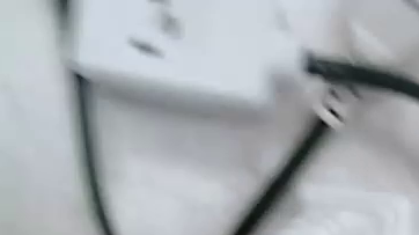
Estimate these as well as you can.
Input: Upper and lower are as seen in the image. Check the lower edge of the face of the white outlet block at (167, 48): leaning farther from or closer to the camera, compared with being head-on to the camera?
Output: closer to the camera
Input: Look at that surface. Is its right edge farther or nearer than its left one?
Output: nearer
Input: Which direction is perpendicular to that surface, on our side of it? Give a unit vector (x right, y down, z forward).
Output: (-0.32, -0.20, -0.93)
